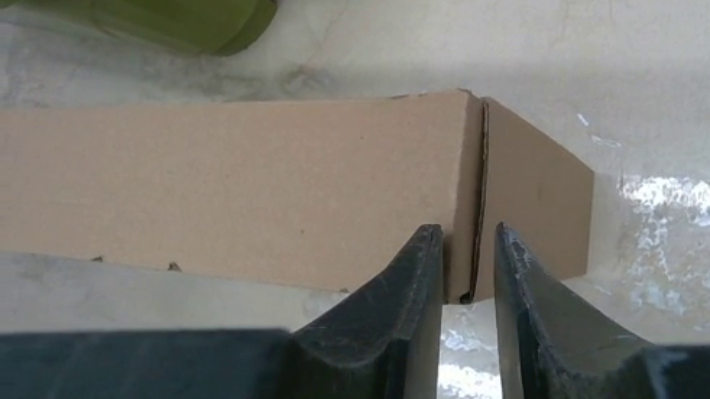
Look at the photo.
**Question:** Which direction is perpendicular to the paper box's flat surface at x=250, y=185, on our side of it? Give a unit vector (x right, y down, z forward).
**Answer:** x=-0.56, y=-0.20, z=-0.81

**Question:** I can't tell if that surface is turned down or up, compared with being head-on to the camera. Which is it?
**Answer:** up

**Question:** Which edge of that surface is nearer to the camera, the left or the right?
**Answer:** the right edge

